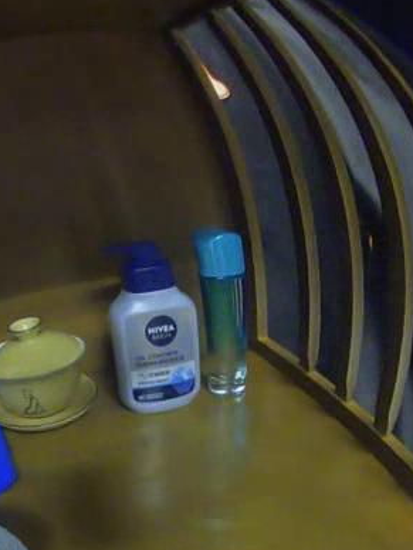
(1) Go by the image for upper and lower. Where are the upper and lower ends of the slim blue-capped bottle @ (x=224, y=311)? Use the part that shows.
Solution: (x=217, y=227) and (x=222, y=395)
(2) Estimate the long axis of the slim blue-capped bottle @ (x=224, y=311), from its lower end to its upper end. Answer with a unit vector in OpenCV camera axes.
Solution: (-0.03, -0.94, -0.33)
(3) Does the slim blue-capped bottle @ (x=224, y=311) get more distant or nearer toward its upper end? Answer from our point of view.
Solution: nearer
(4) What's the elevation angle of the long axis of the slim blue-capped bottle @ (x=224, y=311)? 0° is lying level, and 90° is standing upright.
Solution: 87 degrees
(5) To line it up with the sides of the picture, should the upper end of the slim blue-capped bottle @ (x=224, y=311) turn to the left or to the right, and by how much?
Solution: turn it 2 degrees right
